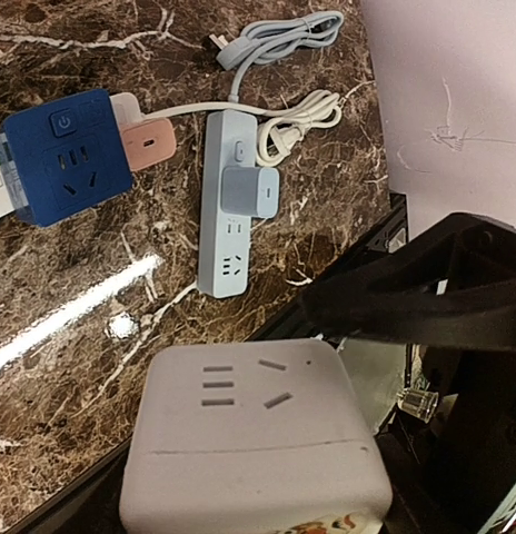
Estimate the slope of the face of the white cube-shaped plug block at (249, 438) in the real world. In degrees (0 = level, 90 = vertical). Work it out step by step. Normal (right, down, forward): x=-0.01, y=-0.91, z=-0.42
Up: x=0.73, y=0.18, z=-0.66
Result: 84°
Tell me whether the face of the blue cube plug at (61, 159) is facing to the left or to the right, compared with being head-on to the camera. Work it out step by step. Normal (right, down, forward): x=0.71, y=0.16, z=-0.68
Result: Right
